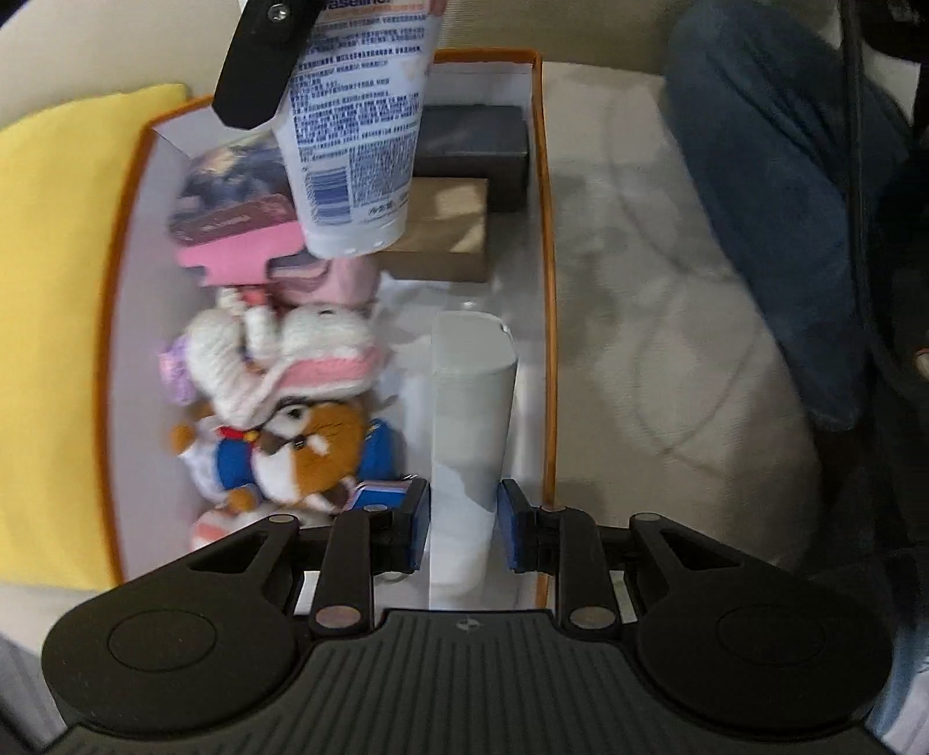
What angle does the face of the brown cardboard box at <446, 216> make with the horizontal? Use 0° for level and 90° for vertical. 4°
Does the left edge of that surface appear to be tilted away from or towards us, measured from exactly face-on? away from us
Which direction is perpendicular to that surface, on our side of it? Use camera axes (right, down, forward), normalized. [-0.09, -0.01, -1.00]
